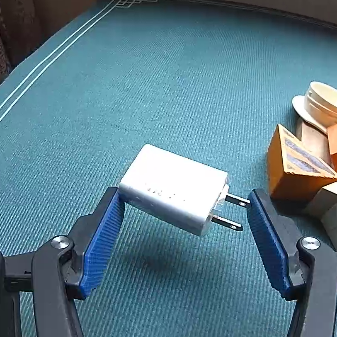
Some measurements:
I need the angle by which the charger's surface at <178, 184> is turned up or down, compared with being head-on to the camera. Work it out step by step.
Normal (right, down, forward): x=-0.07, y=-0.50, z=-0.86
Result: Up by 27°
